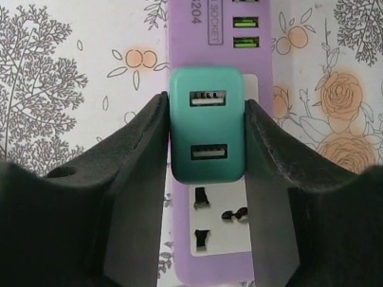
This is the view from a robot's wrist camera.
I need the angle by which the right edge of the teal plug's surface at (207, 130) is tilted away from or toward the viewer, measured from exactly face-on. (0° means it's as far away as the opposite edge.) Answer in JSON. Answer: {"direction": "away", "degrees": 5}
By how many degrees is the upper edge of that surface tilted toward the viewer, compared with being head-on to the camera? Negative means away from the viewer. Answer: 5
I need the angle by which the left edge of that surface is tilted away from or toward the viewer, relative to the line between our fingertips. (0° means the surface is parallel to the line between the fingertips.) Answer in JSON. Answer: {"direction": "toward", "degrees": 6}
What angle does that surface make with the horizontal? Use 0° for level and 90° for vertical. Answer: 6°
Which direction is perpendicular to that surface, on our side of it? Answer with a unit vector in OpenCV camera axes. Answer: (0.05, 0.13, -0.99)
